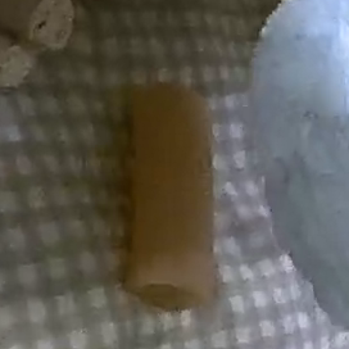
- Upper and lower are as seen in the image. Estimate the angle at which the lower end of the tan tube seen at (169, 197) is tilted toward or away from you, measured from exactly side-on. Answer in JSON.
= {"direction": "toward", "degrees": 25}
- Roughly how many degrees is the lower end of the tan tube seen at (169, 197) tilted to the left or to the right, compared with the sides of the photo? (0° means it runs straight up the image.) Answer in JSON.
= {"direction": "none", "degrees": 0}
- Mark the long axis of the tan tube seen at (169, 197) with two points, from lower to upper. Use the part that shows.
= (165, 310) and (166, 83)
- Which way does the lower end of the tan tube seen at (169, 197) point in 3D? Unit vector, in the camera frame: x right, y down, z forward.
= x=0.04, y=0.90, z=-0.43
